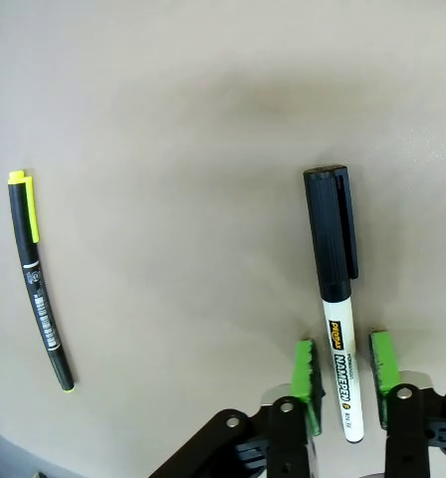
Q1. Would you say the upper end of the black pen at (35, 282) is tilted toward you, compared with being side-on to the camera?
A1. Yes.

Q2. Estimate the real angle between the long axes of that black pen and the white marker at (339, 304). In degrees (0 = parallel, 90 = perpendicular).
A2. 11°.

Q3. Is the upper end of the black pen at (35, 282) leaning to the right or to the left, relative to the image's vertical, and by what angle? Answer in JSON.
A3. {"direction": "left", "degrees": 13}

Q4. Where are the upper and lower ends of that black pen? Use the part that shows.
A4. (18, 170) and (69, 391)

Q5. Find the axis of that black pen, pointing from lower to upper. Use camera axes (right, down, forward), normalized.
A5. [-0.01, -0.94, -0.34]

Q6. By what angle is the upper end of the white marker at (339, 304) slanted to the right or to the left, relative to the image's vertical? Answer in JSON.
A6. {"direction": "left", "degrees": 6}

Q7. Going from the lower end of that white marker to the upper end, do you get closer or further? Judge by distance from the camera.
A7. Closer.

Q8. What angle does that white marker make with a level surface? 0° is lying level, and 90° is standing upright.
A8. 0°.

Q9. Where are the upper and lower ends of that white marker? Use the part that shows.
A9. (324, 167) and (352, 443)

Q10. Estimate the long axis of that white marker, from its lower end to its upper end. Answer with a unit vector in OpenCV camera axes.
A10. [-0.19, -0.94, -0.27]

